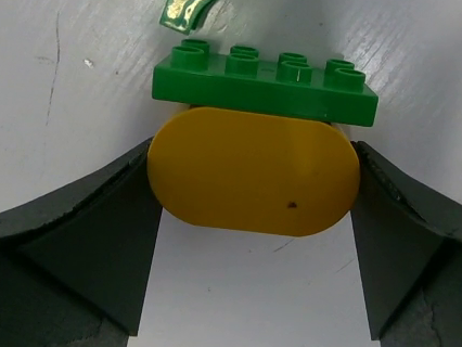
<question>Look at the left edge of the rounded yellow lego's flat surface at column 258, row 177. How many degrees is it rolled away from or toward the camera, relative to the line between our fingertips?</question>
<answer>1° toward</answer>
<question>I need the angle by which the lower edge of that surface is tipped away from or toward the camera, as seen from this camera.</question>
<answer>23° away</answer>
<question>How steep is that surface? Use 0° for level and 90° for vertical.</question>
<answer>3°</answer>
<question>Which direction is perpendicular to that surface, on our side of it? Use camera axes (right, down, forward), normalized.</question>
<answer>(-0.08, 0.38, -0.92)</answer>
